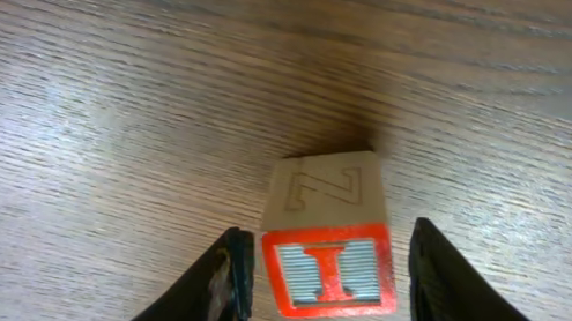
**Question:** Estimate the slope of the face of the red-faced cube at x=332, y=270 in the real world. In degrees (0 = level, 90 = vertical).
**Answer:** 6°

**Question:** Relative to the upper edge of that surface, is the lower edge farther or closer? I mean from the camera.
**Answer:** farther

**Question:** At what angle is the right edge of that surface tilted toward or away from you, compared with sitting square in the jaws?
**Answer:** toward by 3°

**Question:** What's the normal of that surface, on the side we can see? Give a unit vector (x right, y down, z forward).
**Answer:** x=-0.14, y=0.45, z=-0.88

